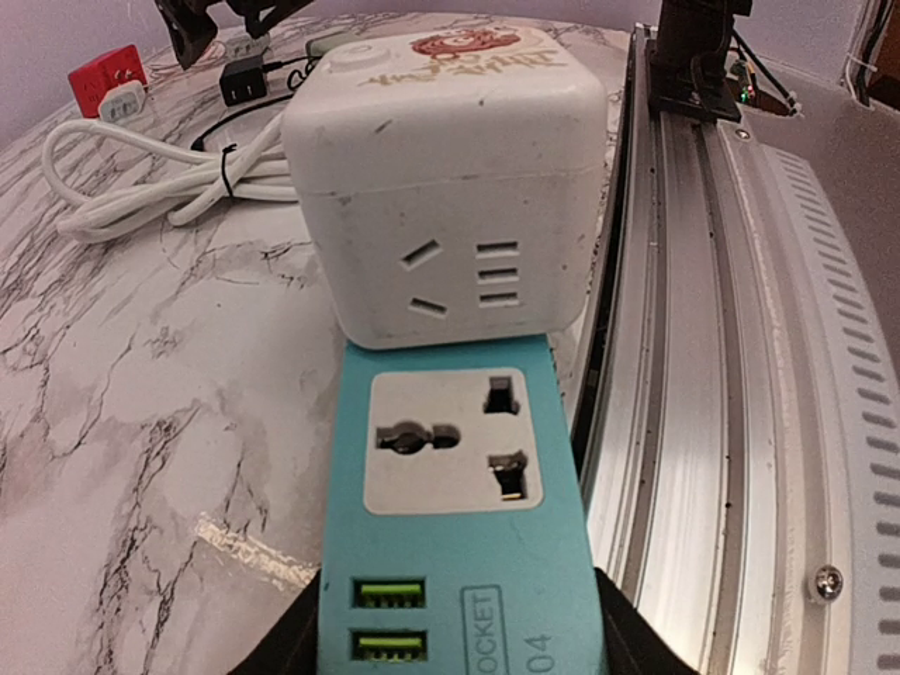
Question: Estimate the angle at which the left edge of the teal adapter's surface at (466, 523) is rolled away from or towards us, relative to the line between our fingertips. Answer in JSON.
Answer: {"direction": "away", "degrees": 1}

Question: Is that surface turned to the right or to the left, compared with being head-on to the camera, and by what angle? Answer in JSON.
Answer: {"direction": "left", "degrees": 1}

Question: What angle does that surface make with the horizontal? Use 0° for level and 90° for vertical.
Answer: 3 degrees

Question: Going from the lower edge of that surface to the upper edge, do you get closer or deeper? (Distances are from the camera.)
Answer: Deeper

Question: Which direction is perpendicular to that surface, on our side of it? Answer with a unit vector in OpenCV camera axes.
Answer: x=-0.04, y=-0.68, z=-0.73

